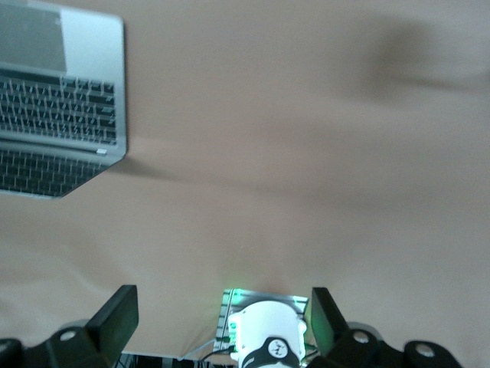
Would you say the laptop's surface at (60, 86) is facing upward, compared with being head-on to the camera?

Nope.

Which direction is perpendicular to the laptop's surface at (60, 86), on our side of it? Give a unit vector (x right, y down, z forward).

(0.01, 0.46, -0.89)

